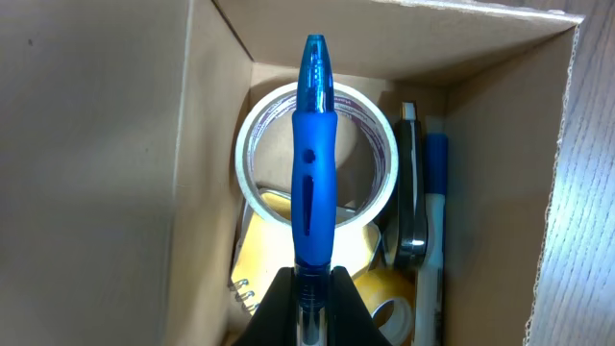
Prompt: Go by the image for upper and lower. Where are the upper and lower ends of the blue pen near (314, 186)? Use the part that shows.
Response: (318, 35) and (310, 344)

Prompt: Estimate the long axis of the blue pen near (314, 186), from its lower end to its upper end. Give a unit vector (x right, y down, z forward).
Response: (0.02, -0.99, -0.14)

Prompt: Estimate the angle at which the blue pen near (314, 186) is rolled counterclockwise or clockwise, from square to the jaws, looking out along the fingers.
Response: clockwise by 1 deg

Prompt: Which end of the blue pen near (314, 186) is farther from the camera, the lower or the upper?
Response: the lower end

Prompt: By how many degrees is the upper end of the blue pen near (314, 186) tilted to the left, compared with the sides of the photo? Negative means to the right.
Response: -2

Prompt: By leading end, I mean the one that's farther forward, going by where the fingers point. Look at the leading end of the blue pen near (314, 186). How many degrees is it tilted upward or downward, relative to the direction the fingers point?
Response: upward by 72 deg

